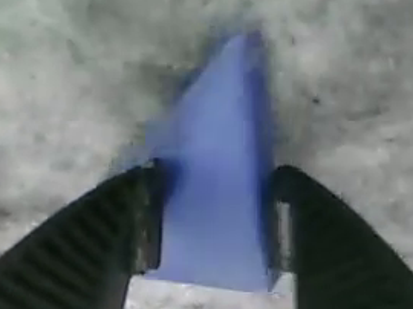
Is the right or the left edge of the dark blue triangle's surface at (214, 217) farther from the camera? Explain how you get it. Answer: Normal (right, down, forward): x=-0.23, y=0.63, z=-0.74
Result: Left.
